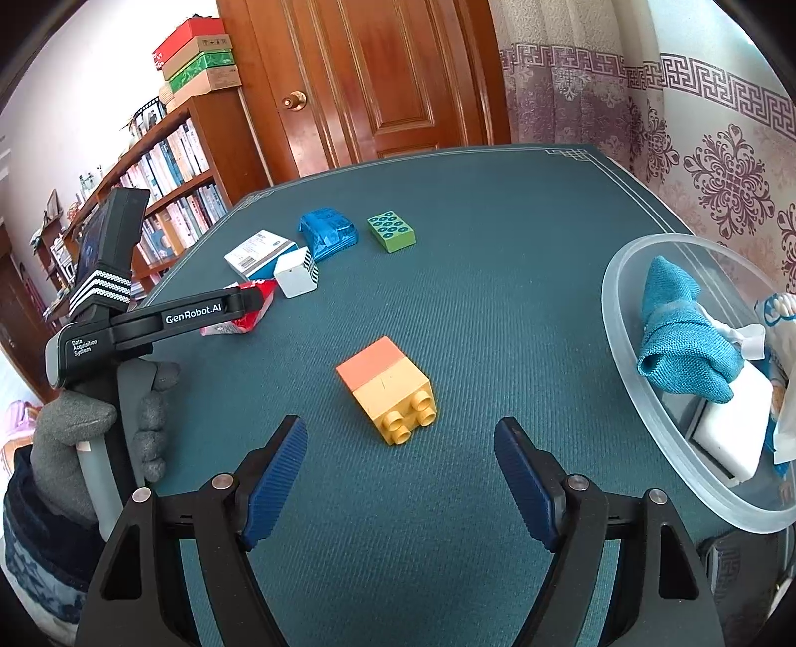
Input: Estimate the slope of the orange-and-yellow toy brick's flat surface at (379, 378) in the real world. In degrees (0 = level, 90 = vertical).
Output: 1°
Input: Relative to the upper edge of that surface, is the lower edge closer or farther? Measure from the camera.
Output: Closer
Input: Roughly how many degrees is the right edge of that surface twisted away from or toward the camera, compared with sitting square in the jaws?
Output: 13° toward the camera
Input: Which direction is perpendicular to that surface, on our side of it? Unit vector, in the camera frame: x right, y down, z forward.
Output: (-0.22, -0.68, -0.70)
